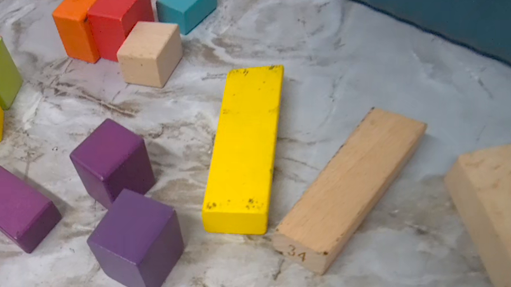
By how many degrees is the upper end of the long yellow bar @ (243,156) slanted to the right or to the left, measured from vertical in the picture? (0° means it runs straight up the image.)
5 degrees right
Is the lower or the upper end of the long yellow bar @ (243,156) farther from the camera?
upper
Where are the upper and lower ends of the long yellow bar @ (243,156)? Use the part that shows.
(250,66) and (237,234)
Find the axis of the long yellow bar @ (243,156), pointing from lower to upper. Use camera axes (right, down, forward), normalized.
(0.01, -0.69, 0.72)
